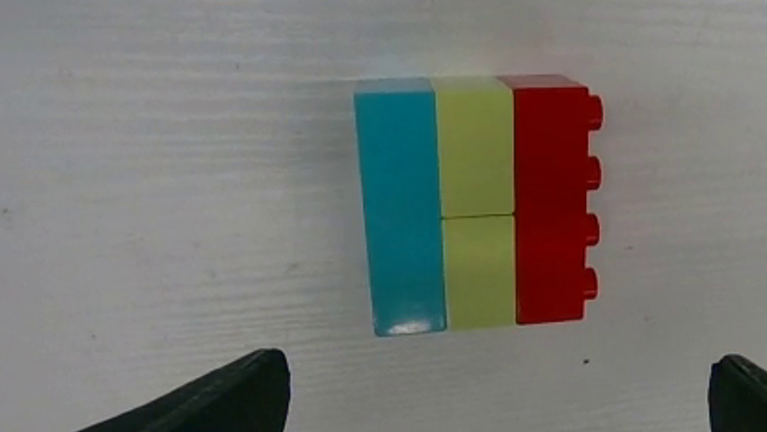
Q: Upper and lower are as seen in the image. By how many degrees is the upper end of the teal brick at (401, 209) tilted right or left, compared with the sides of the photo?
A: 5° left
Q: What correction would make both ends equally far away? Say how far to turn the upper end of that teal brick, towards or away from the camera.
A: turn it 16° away from the camera
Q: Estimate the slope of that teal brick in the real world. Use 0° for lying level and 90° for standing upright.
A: 0°
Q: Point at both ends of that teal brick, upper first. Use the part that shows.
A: (389, 80) and (413, 333)
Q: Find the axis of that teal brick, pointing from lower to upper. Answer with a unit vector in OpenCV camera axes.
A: [-0.09, -0.96, -0.27]
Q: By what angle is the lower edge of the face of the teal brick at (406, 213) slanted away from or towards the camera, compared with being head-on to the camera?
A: 16° away from the camera
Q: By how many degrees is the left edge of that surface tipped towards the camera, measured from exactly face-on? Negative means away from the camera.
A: 2
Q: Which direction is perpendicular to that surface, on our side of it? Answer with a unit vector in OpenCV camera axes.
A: [0.00, 0.27, -0.96]
